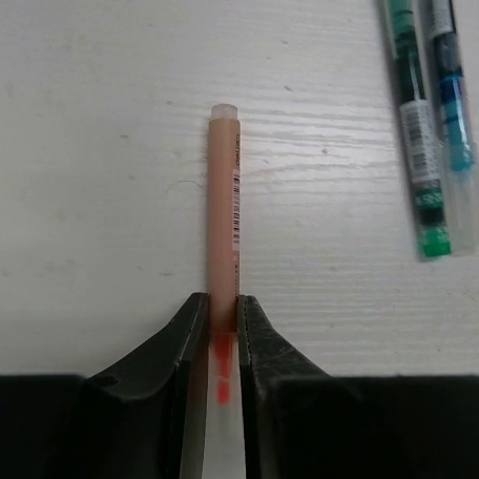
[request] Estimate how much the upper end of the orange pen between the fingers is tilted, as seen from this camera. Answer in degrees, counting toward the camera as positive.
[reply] -2
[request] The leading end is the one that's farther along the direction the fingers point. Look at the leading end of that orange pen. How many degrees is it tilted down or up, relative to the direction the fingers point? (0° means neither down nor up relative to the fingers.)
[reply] 38° up
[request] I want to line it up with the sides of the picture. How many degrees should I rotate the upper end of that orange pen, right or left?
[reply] 0°
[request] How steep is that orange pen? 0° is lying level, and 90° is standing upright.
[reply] 0°
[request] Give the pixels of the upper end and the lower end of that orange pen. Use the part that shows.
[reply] column 222, row 104 and column 223, row 403
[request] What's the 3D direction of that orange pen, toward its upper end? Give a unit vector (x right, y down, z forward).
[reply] (-0.01, -1.00, 0.06)
